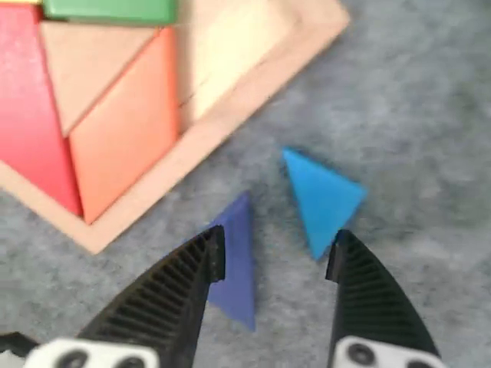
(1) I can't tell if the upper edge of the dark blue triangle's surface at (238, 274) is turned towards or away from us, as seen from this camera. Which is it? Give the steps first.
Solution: Normal (right, down, forward): [-0.06, 0.40, -0.92]
Result: towards
